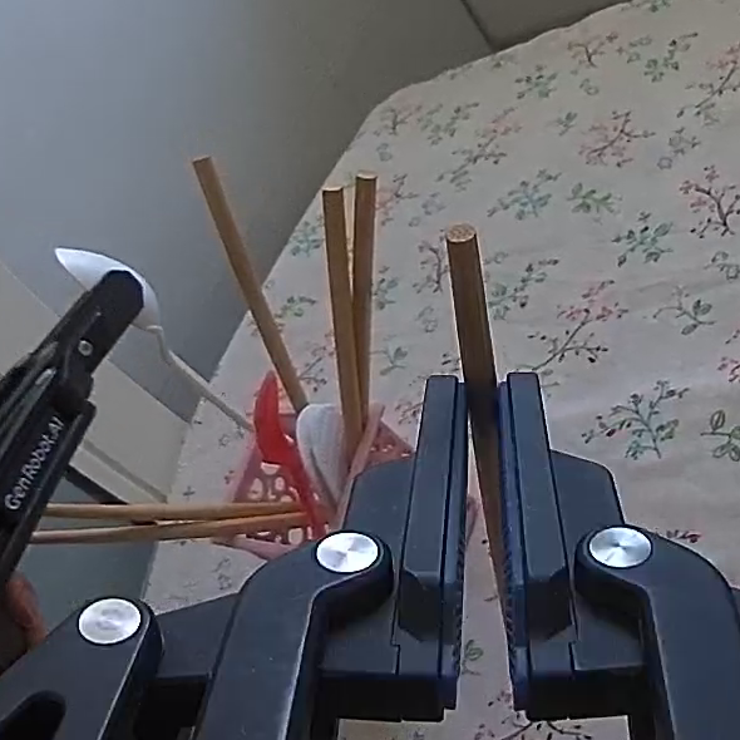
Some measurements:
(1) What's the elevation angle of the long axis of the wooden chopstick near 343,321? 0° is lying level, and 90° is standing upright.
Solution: 54°
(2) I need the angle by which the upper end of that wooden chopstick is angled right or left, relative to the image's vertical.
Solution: 5° left
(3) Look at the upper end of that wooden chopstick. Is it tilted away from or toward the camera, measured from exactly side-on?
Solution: toward the camera
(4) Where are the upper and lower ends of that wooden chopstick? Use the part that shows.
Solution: 333,187 and 356,456
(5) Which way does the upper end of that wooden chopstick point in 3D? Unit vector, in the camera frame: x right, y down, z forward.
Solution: x=-0.06, y=-0.86, z=-0.51
